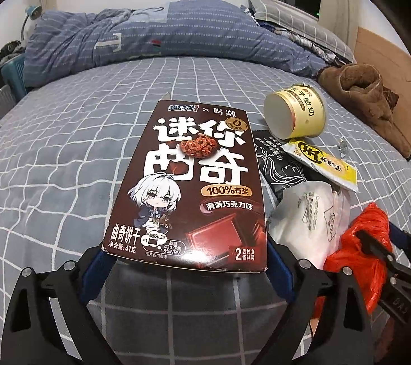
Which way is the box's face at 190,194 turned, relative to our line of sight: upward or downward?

Up

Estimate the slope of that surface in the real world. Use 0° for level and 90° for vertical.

5°

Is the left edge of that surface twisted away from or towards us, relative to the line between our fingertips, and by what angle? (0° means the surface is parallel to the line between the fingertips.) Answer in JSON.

{"direction": "towards", "degrees": 1}

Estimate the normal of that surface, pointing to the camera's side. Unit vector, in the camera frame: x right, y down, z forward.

(0.12, -0.57, -0.81)

